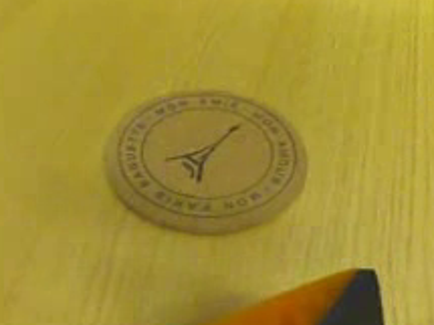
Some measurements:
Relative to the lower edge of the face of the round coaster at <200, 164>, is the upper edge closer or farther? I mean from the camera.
farther

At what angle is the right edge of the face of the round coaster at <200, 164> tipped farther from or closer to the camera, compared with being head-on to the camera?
4 deg closer

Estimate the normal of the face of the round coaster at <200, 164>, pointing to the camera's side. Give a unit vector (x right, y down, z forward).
[-0.04, -0.65, -0.76]

